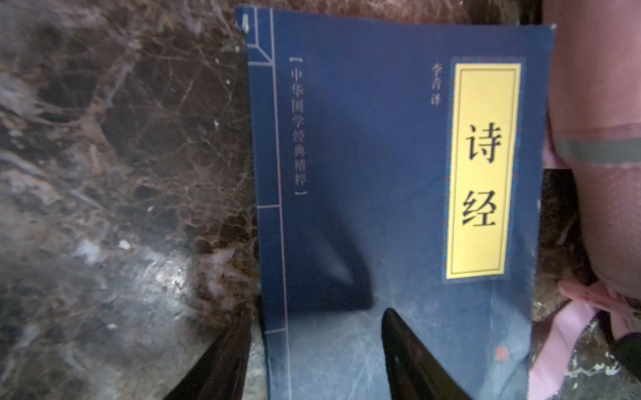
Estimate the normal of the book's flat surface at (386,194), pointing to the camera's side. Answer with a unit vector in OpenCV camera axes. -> x=0.18, y=0.16, z=-0.97
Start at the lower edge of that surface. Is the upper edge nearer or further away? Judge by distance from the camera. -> nearer
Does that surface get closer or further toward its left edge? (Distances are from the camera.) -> closer
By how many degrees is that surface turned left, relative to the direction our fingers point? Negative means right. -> -9
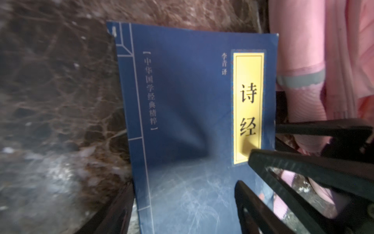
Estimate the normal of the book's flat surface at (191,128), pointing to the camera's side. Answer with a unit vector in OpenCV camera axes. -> x=0.36, y=0.15, z=-0.92
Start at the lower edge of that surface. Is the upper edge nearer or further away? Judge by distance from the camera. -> nearer
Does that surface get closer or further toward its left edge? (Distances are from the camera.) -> closer
